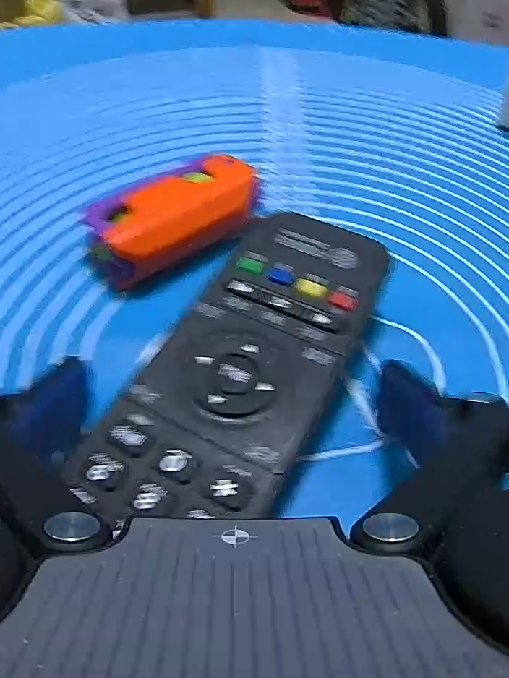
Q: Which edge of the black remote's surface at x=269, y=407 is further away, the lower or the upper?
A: upper
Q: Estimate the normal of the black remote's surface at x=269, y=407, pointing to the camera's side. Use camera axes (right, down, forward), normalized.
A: (0.01, -0.60, -0.80)
